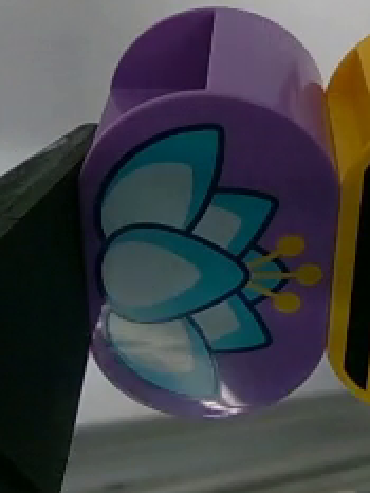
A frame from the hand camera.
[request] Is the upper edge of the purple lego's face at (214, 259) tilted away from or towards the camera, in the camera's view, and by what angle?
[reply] 37° towards
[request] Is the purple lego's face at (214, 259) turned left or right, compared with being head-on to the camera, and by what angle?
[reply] 1° left
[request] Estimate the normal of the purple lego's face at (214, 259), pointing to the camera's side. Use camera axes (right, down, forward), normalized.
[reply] (-0.05, 0.59, -0.80)
